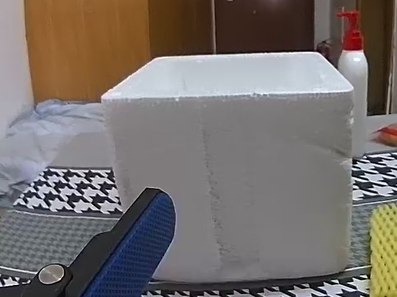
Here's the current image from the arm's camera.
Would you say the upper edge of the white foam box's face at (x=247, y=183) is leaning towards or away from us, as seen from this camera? towards us
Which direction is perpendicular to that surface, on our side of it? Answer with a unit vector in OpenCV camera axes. (-0.12, 0.39, -0.91)
